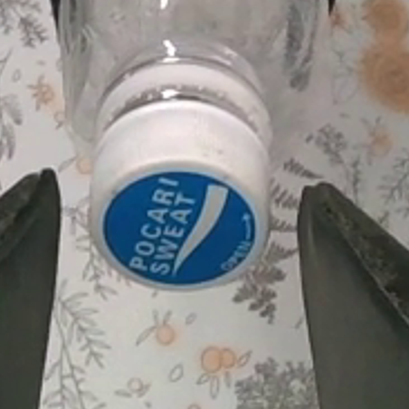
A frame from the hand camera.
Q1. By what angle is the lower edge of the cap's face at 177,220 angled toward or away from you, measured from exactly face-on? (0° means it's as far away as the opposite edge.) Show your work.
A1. Normal (right, down, forward): x=0.00, y=0.63, z=-0.77
Result: Away by 40 deg

